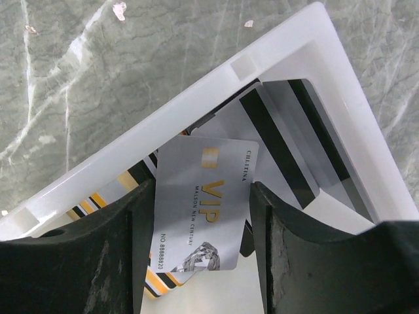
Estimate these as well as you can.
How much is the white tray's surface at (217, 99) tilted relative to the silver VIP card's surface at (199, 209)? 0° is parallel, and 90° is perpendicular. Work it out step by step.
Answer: Normal (right, down, forward): [0.15, 0.26, -0.95]
Other normal: [0.14, 0.26, -0.96]
Result: 1 degree
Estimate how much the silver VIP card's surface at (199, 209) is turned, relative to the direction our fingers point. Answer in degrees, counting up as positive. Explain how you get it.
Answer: Normal (right, down, forward): [0.14, 0.26, -0.96]
Fingers: [0.02, -0.78, 0.63]
Result: 36
